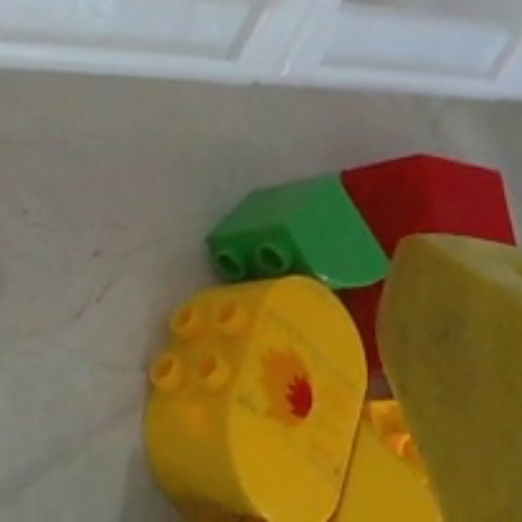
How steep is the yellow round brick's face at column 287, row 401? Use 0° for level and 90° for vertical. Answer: 1°
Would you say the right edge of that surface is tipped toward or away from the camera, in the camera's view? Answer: away
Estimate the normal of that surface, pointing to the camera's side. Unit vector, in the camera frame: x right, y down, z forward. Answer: (0.71, -0.17, -0.68)
